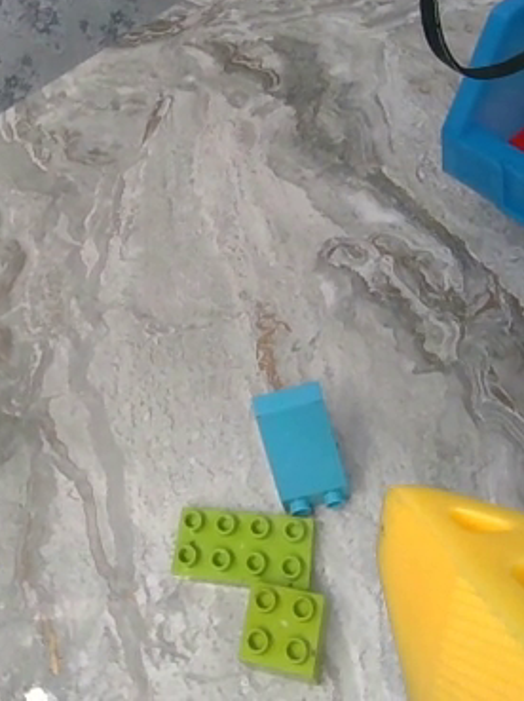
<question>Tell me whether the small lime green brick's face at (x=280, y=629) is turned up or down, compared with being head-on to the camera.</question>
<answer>up</answer>
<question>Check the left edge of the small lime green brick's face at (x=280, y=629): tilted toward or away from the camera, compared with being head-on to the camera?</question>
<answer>away from the camera</answer>
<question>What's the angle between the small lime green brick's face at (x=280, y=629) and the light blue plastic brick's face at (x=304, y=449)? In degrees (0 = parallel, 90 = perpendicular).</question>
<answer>46°</answer>
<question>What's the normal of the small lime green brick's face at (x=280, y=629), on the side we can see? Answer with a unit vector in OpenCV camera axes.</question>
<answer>x=-0.18, y=-0.48, z=-0.86</answer>
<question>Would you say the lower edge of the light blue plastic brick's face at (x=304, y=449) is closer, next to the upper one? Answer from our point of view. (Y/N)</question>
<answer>N</answer>
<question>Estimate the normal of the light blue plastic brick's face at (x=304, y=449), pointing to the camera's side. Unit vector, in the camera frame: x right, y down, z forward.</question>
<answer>x=-0.03, y=0.28, z=-0.96</answer>
